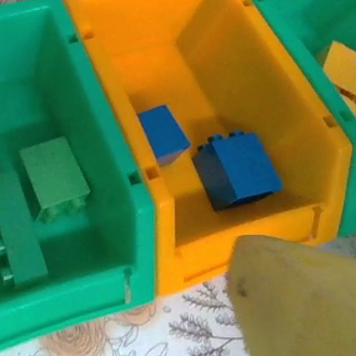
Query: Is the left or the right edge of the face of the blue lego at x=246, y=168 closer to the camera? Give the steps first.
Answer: Normal (right, down, forward): [0.29, -0.30, -0.91]
Result: The left edge.
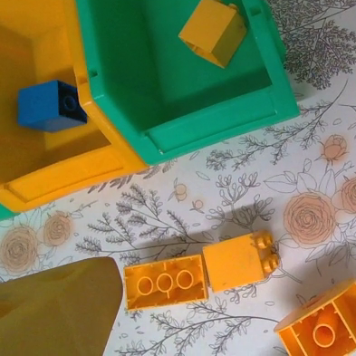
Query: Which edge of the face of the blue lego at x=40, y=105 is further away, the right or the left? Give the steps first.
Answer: Normal (right, down, forward): [-0.46, -0.08, -0.88]
Result: The left edge.
